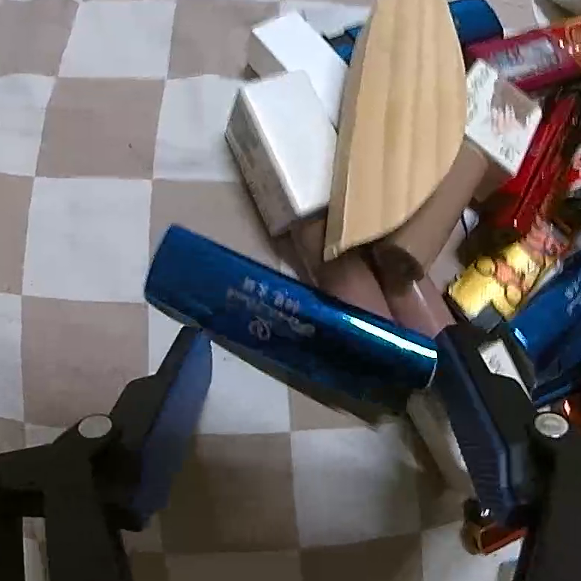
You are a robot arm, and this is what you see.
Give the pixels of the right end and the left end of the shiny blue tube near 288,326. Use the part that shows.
428,386 and 152,259
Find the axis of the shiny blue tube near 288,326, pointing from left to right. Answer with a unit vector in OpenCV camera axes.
(0.90, 0.41, -0.12)
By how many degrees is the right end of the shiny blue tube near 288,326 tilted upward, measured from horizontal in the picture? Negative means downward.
-25
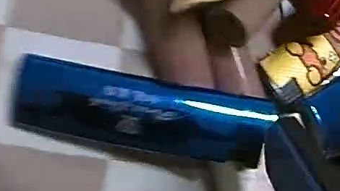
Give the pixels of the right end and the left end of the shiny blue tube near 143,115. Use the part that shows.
273,138 and 15,87
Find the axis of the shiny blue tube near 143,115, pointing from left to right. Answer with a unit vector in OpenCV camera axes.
(0.97, 0.19, 0.11)
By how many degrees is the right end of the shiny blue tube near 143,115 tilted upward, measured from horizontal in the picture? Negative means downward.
-11
